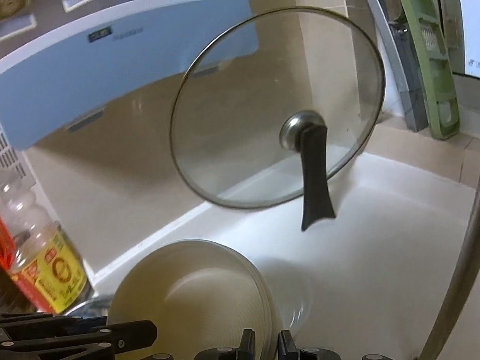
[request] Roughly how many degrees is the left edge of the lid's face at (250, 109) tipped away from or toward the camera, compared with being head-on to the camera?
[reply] Toward by 37°.
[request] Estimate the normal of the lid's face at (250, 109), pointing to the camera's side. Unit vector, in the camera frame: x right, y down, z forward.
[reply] [0.58, 0.19, -0.79]
